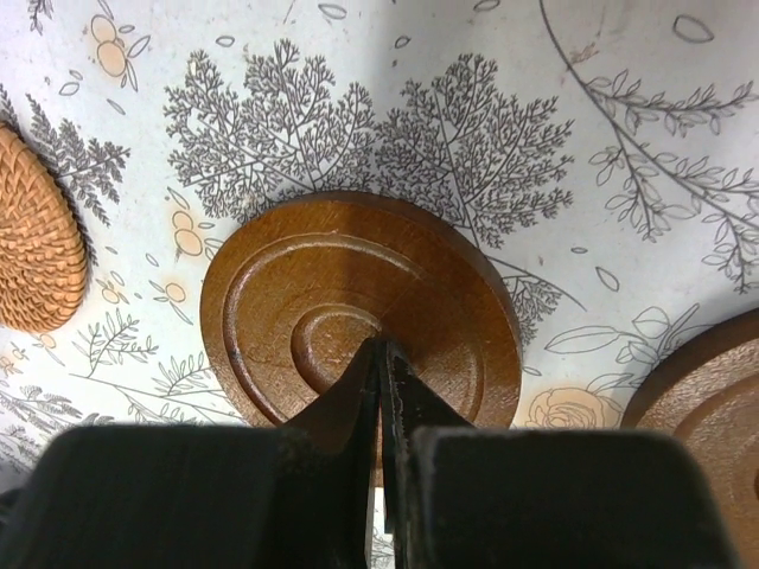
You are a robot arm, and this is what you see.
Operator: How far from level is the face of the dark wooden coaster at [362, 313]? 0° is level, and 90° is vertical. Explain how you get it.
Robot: Normal (right, down, forward): (-0.29, 0.43, -0.85)
Up: (-0.30, 0.43, -0.85)
Result: 0 degrees
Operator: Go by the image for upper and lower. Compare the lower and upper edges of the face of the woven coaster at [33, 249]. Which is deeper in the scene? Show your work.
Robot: Normal (right, down, forward): (-0.30, 0.42, -0.86)
Result: lower
